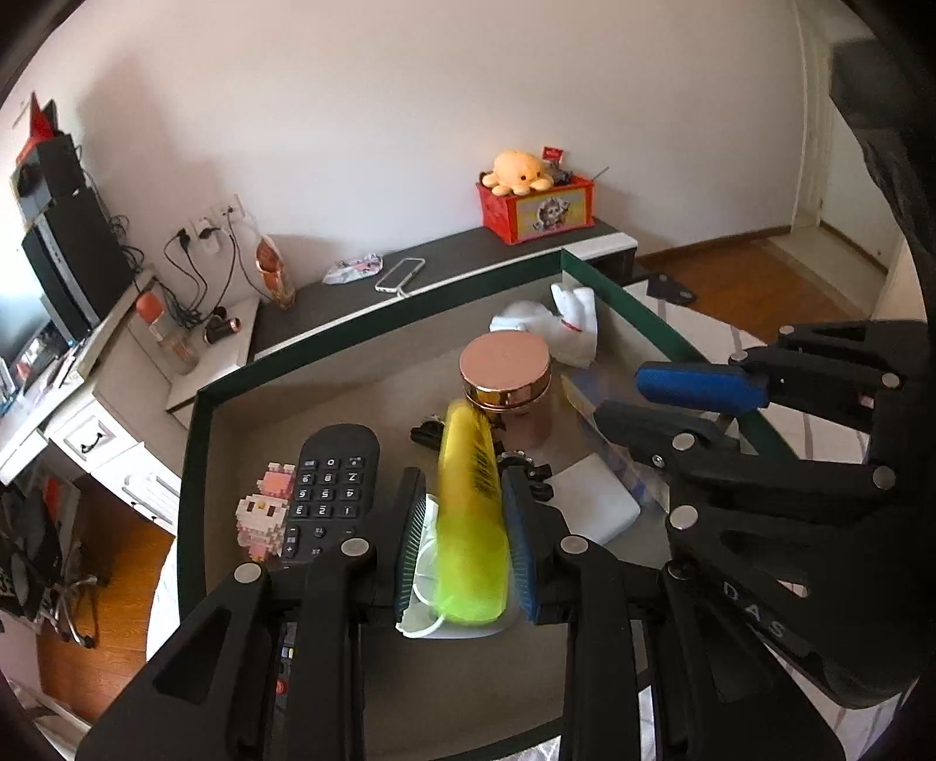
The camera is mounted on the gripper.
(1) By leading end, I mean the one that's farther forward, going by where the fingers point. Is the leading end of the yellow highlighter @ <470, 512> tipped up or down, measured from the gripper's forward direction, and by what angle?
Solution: 15 degrees up
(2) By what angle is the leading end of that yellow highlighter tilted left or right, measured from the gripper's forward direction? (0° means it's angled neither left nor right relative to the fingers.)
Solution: 1 degree right
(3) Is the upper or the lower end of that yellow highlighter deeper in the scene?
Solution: the upper end
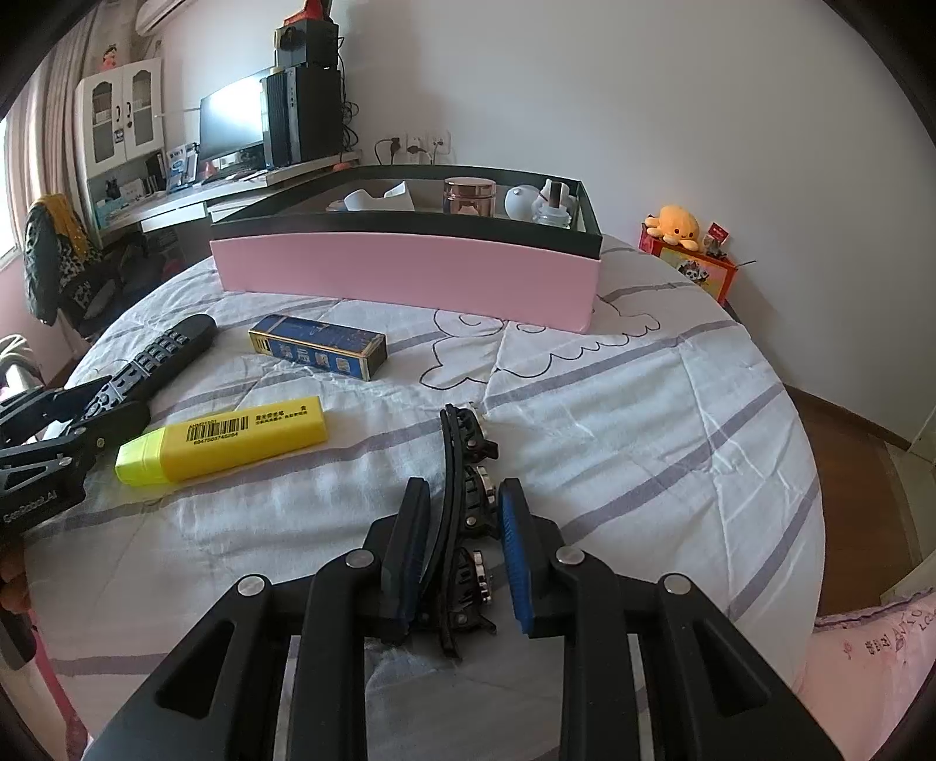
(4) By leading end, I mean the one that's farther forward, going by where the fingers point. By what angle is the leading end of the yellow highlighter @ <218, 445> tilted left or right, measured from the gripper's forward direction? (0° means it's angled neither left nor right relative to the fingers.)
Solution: 64 degrees right
